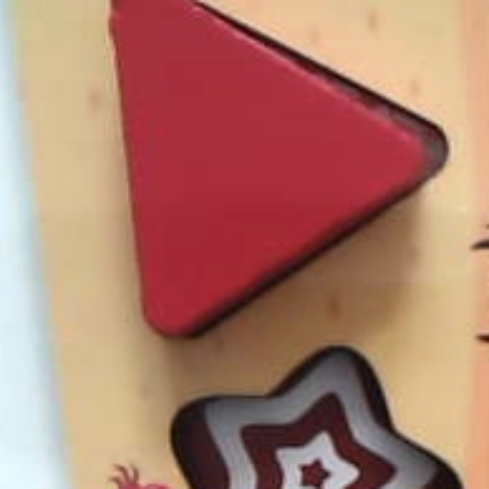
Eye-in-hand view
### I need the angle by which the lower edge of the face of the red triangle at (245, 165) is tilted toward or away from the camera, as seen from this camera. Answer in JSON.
{"direction": "toward", "degrees": 5}

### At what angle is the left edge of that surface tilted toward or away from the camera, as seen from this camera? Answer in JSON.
{"direction": "away", "degrees": 6}

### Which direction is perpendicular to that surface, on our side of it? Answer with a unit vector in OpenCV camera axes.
(-0.11, -0.02, -0.99)

